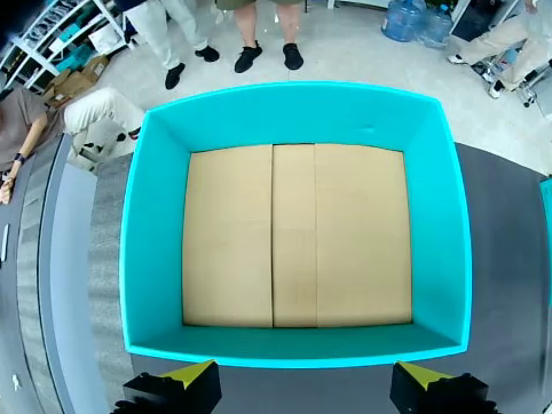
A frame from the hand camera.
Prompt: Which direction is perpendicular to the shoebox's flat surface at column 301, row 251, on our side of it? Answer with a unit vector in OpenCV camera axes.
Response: x=-0.11, y=-0.27, z=-0.96

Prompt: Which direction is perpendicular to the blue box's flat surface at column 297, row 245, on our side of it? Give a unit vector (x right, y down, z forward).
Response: x=-0.11, y=-0.27, z=-0.96

